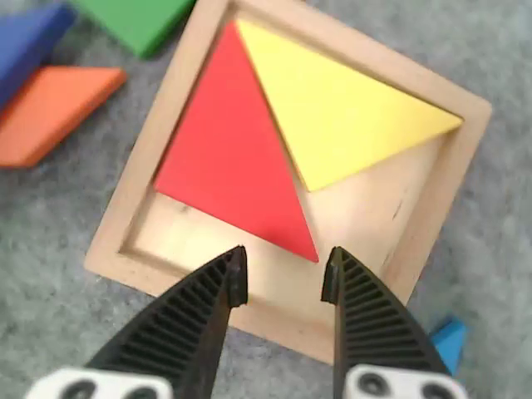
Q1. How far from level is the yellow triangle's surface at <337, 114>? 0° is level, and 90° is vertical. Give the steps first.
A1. Normal (right, down, forward): (0.12, 0.05, -0.99)
Up: (0.15, 0.08, -0.99)
Result: 2 deg

